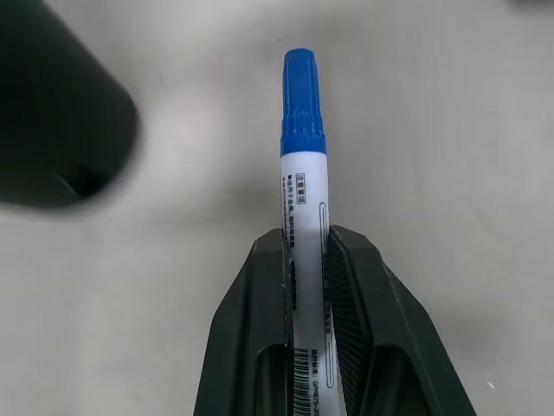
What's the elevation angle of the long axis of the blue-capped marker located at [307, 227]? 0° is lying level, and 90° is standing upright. 2 degrees
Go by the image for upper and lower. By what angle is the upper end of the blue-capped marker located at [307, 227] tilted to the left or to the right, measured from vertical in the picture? left by 3 degrees
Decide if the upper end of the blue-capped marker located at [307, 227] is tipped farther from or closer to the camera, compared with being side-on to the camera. farther
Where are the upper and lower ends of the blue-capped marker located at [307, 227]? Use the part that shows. [296, 49] and [318, 415]
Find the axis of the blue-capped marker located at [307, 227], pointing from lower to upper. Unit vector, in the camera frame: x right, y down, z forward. x=-0.04, y=-0.98, z=0.18
